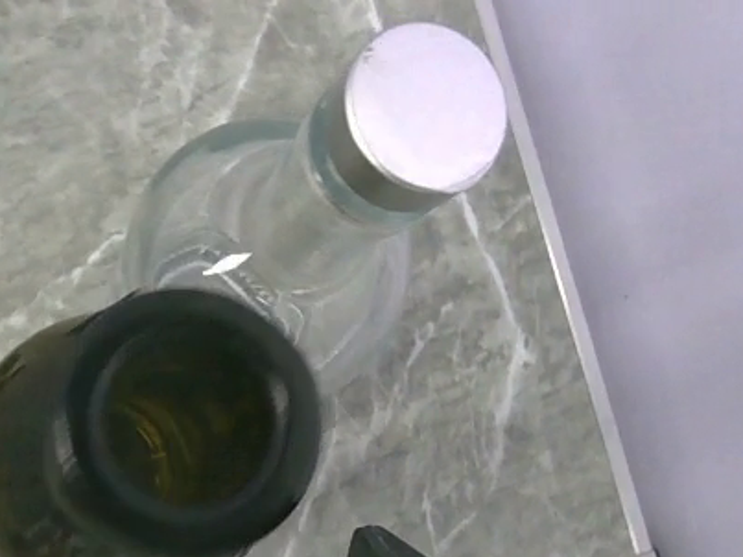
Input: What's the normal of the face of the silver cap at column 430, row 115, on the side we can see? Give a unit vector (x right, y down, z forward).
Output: x=0.40, y=-0.23, z=-0.89
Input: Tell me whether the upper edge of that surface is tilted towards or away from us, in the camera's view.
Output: Away from us.
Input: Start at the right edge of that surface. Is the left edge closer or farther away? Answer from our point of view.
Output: Closer.
